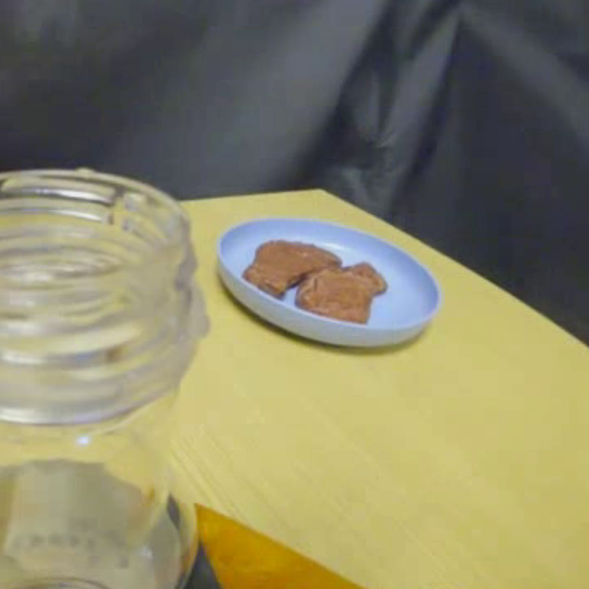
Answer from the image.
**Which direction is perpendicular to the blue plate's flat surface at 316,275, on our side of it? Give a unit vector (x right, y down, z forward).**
(0.29, -0.82, -0.50)

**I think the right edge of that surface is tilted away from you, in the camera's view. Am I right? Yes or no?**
Yes.

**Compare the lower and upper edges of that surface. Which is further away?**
Upper.

